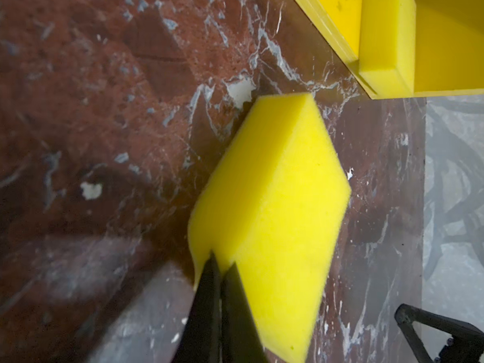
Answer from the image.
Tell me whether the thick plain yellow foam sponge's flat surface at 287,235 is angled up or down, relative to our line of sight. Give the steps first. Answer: Normal (right, down, forward): (0.74, 0.11, -0.67)
Result: Down.
